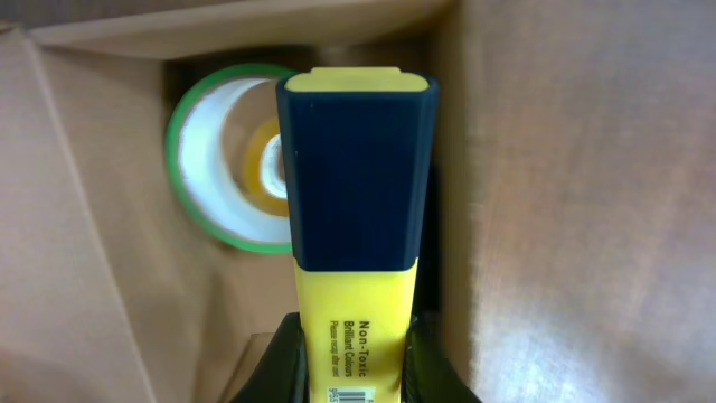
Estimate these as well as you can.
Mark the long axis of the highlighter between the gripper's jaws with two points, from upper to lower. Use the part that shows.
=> (x=355, y=67) and (x=353, y=402)
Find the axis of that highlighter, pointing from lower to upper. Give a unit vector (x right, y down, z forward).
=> [0.01, -0.90, -0.43]
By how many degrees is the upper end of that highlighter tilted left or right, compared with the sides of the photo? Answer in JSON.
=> {"direction": "none", "degrees": 0}
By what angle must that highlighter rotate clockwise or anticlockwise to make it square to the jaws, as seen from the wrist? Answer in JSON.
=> {"turn": "none", "degrees": 0}
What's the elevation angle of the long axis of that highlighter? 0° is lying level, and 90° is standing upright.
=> 7 degrees
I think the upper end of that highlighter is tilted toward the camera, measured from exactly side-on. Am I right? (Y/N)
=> Y
